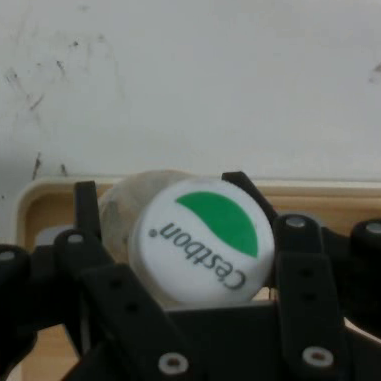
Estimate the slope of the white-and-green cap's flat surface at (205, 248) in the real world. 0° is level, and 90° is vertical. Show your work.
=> Normal (right, down, forward): x=0.00, y=-0.49, z=-0.87
Up: x=0.15, y=-0.09, z=-0.98
Result: 25°
